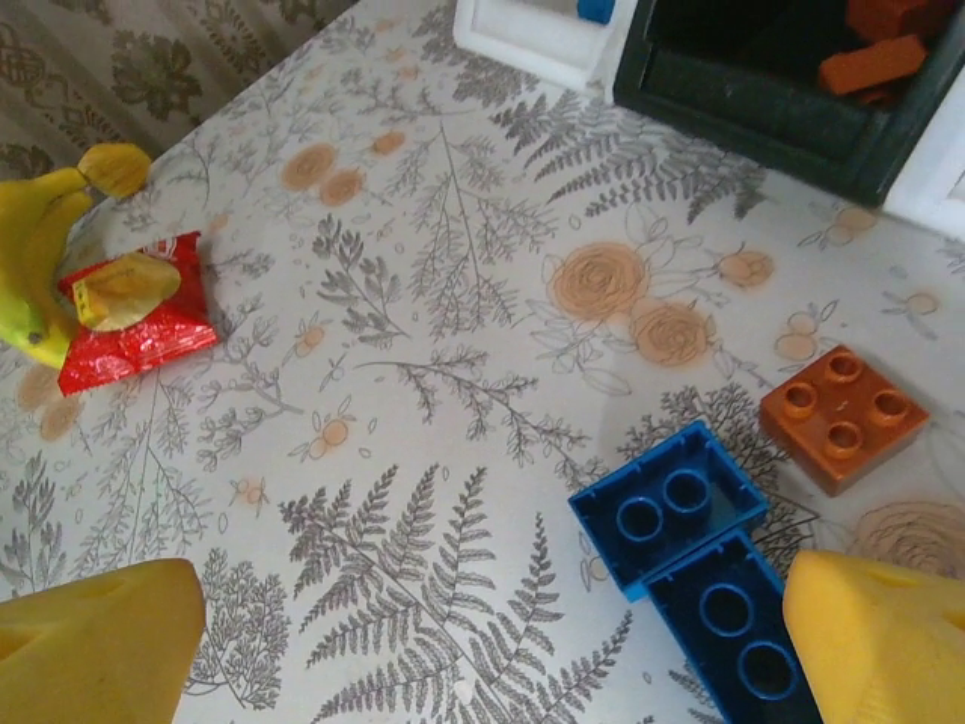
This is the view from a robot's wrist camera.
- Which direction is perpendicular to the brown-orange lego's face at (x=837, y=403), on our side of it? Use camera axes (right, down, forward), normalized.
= (-0.31, -0.48, -0.82)
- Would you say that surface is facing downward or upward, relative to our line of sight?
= up
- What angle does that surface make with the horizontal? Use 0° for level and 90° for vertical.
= 2 degrees
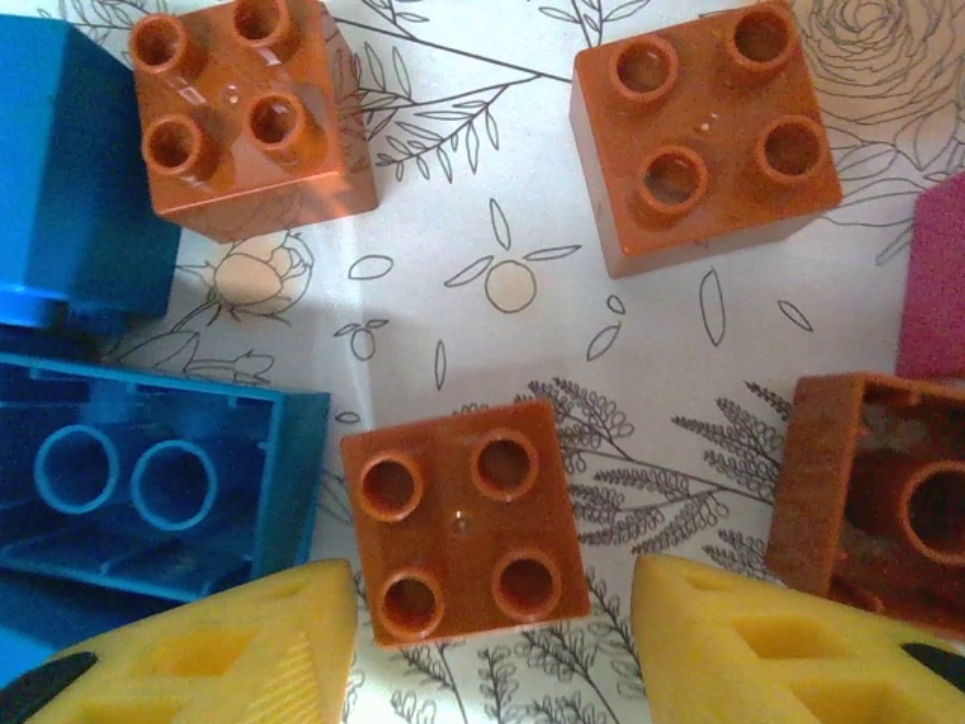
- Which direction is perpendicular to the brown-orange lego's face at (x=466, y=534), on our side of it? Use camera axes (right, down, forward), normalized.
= (-0.10, -0.08, -0.99)
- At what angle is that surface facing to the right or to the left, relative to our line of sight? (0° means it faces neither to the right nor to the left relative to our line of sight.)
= 7 degrees left
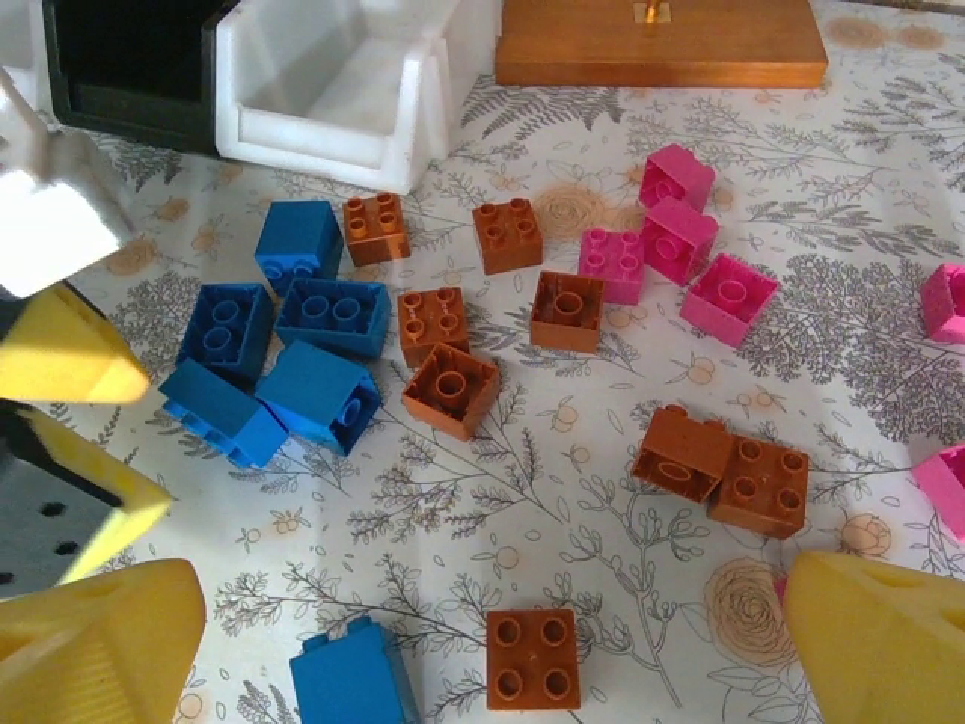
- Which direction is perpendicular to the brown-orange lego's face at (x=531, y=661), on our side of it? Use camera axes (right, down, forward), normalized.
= (-0.08, -0.53, -0.85)
